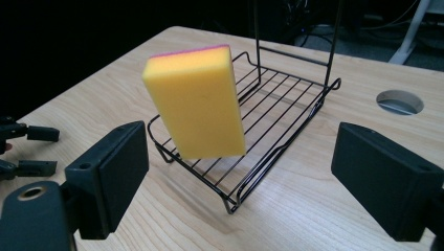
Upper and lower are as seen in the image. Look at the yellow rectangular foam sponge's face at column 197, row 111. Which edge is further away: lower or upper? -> the lower edge
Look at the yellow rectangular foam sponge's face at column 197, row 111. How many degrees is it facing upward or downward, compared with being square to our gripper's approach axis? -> 27° downward
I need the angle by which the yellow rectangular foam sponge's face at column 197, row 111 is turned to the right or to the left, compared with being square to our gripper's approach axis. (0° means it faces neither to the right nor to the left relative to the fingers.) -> 4° to the left
